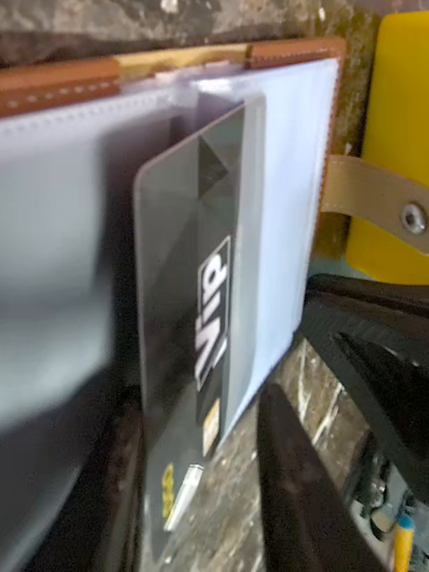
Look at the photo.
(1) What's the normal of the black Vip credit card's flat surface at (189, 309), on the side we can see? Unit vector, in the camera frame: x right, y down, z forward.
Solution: (0.86, 0.30, -0.40)
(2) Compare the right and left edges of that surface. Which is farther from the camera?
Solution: The right edge
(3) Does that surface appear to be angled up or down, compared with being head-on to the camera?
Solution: Down
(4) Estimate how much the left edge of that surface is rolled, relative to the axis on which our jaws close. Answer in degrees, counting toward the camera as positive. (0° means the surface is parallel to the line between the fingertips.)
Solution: 57
